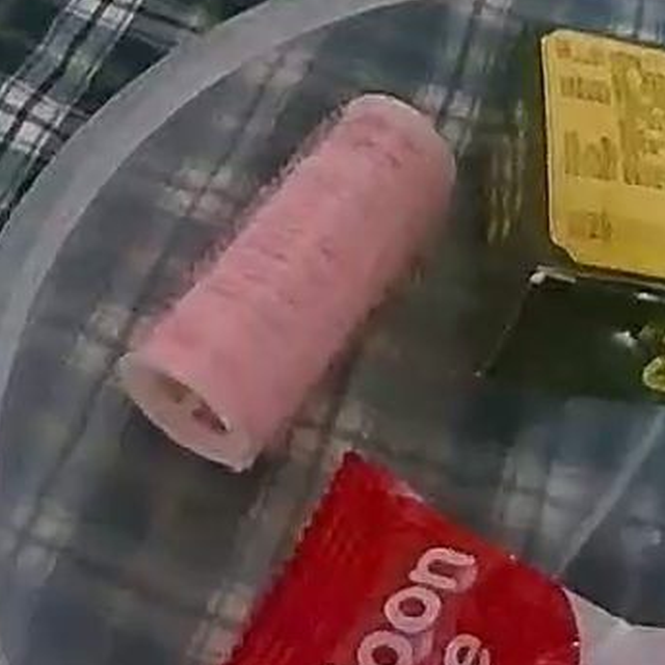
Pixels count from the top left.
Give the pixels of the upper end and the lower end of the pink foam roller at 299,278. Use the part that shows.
422,115 and 171,438
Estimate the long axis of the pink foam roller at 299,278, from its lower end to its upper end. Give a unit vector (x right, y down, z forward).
(0.50, -0.71, 0.49)
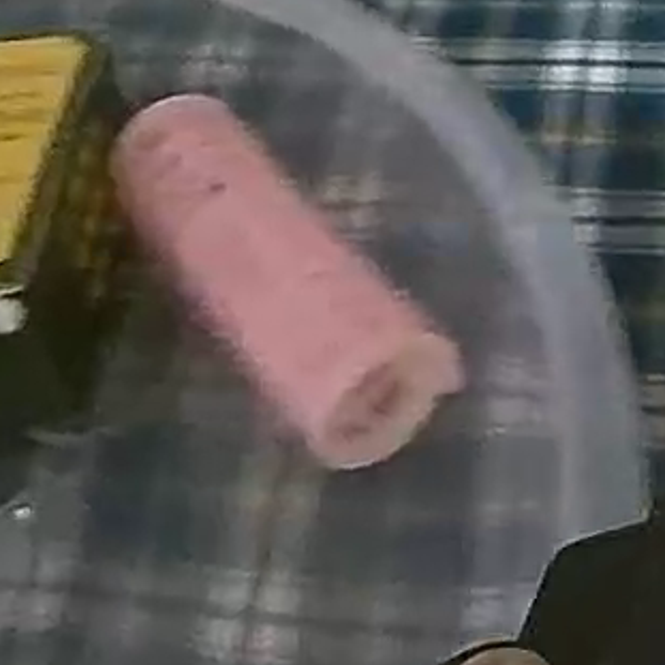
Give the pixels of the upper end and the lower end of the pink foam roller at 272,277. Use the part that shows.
141,110 and 412,436
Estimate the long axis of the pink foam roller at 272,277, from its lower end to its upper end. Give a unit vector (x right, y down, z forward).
(-0.56, -0.62, 0.55)
